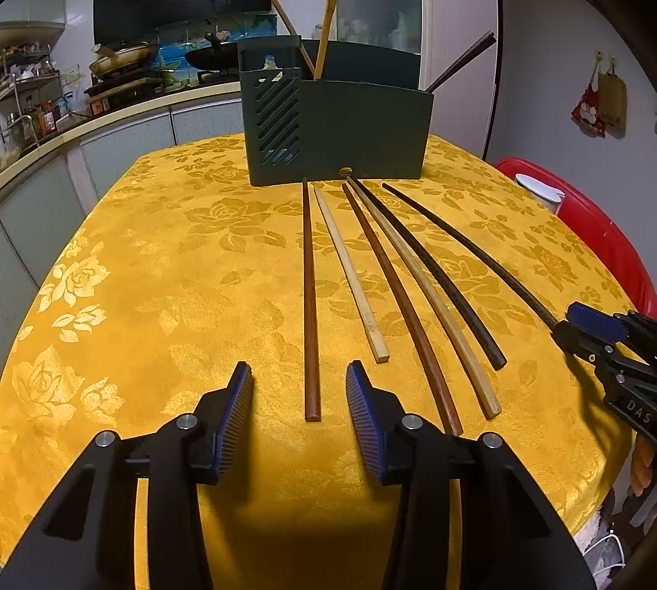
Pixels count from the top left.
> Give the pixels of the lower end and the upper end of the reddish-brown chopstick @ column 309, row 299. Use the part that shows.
column 312, row 421 and column 305, row 178
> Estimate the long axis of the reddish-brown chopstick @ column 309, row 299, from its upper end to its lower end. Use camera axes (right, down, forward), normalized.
[0.07, 0.71, -0.71]
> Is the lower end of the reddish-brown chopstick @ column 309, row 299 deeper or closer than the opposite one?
closer
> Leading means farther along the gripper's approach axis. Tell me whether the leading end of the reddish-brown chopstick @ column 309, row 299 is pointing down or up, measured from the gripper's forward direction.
up
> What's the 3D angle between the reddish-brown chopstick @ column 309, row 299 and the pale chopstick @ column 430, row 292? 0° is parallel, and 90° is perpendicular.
9 degrees
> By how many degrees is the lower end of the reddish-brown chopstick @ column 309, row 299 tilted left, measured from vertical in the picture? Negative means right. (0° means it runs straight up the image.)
-2
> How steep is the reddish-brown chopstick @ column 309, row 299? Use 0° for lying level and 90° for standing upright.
1 degree
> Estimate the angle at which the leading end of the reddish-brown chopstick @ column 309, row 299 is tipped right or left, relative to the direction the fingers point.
1 degree right
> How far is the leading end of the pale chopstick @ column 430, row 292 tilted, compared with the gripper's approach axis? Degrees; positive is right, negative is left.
-9
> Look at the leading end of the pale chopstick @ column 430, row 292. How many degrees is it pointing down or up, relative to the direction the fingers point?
30 degrees up
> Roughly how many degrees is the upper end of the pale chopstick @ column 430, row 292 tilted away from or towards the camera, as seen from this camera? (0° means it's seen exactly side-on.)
46 degrees away
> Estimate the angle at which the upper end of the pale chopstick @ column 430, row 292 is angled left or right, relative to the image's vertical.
32 degrees left
